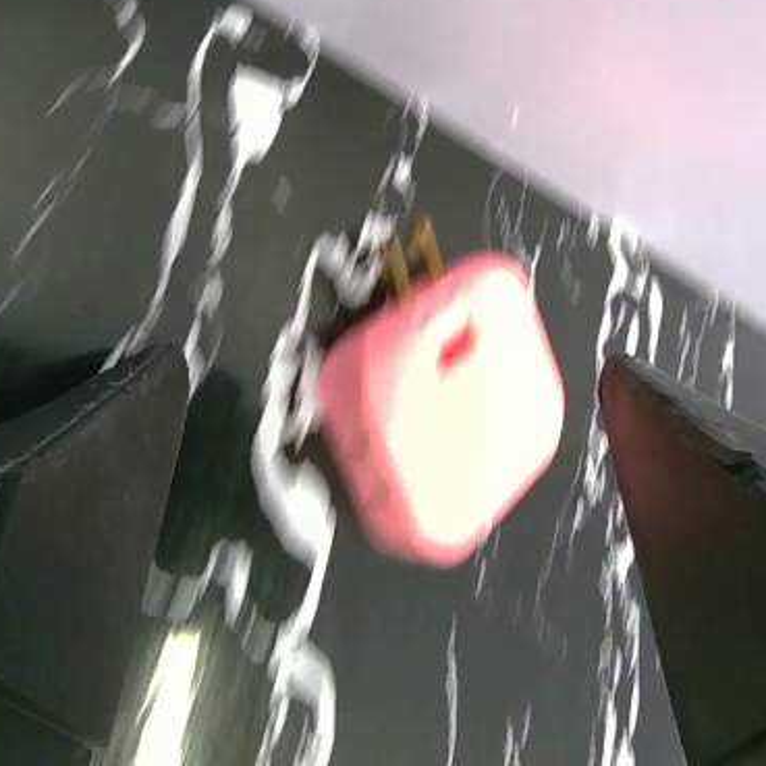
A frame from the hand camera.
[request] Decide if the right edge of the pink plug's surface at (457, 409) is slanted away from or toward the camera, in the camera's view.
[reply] Away from the camera
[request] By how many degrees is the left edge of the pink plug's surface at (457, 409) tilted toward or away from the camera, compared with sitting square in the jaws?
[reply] Toward the camera by 42 degrees
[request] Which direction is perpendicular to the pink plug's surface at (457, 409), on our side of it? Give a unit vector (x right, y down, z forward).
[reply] [0.66, -0.06, -0.75]
